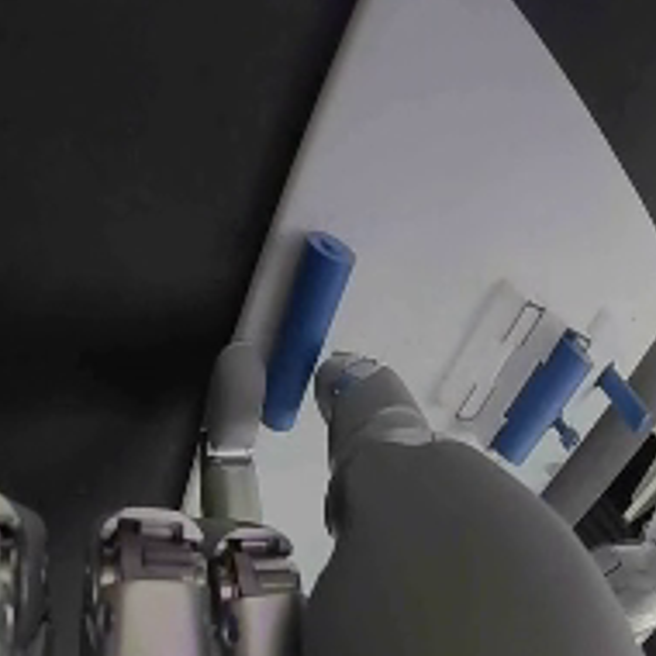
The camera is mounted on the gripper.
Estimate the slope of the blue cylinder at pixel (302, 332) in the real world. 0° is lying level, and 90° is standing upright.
2°

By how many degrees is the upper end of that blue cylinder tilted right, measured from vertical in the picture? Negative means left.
18

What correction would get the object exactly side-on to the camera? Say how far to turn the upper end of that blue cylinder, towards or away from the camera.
Turn it 26° away from the camera

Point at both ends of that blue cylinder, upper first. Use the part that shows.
(334, 237) and (270, 428)

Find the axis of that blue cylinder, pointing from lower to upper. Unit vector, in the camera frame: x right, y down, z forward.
(0.38, -0.84, -0.39)

